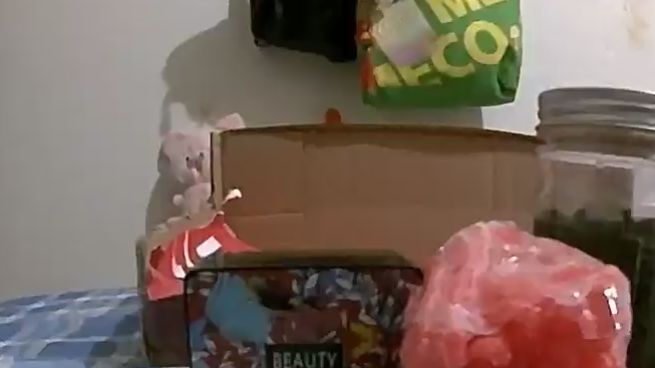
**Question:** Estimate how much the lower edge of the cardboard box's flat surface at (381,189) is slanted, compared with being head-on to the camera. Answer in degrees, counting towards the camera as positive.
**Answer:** 1

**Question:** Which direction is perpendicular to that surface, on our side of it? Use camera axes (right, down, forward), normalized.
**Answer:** x=0.01, y=-0.02, z=-1.00

